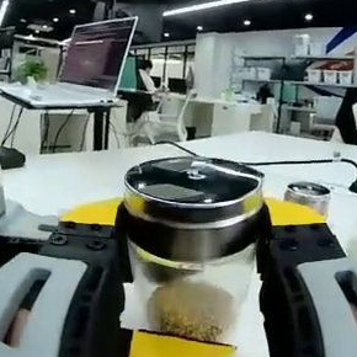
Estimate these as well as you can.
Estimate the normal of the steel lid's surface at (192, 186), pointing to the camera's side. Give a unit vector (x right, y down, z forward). (0.01, -0.89, -0.45)
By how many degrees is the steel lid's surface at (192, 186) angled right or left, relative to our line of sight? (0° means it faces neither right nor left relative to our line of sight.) Right by 3 deg.
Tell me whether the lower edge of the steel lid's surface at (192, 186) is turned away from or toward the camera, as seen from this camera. Toward.
